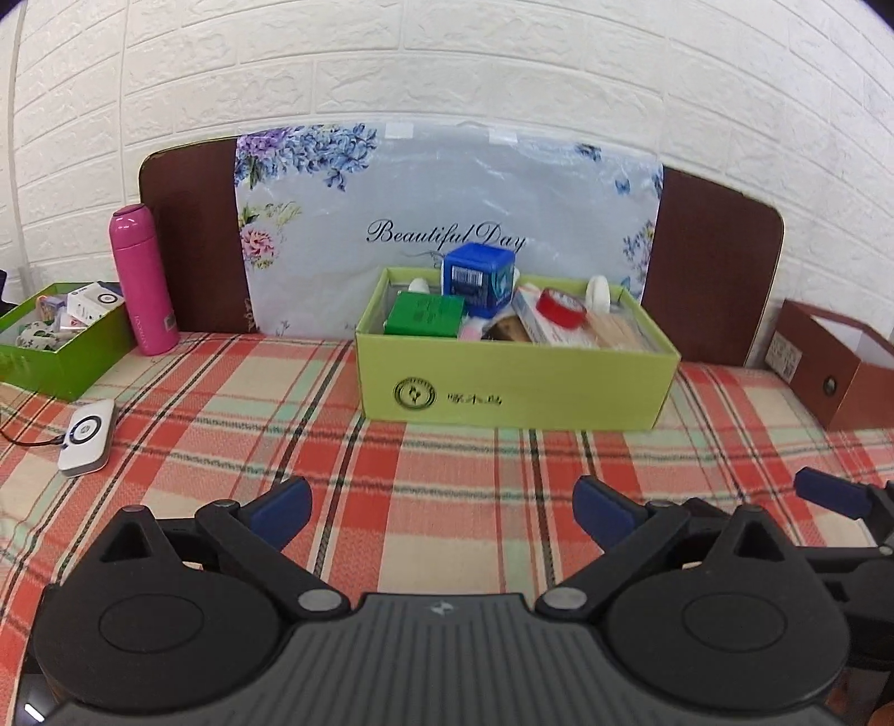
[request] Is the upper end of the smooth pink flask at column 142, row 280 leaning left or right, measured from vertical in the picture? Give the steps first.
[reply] Ends: upper column 128, row 206; lower column 162, row 353
Result: Left.
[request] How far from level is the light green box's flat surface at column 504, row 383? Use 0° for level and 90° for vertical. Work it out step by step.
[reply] Normal (right, down, forward): [-0.03, 0.56, -0.83]
Up: [0.05, -0.83, -0.55]
Result: 89°.
